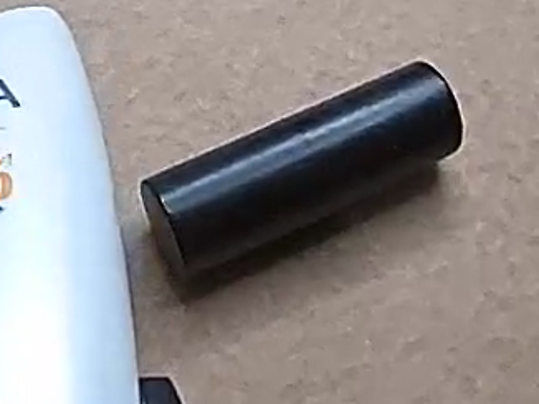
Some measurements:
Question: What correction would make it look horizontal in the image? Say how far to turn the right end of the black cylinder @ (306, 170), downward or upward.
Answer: Turn it down by 27 degrees

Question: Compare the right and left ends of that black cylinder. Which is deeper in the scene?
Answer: Right

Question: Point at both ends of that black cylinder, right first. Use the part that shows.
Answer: (452, 93) and (156, 245)

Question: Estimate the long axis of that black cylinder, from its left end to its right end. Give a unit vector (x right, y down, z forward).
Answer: [0.86, -0.42, 0.28]

